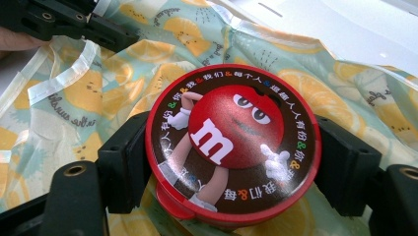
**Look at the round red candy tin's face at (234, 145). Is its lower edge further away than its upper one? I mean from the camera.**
nope

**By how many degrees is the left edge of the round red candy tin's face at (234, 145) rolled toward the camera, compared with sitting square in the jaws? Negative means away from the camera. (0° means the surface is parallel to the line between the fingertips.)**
-1

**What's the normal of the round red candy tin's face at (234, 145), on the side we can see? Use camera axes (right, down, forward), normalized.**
(0.00, -0.47, -0.88)

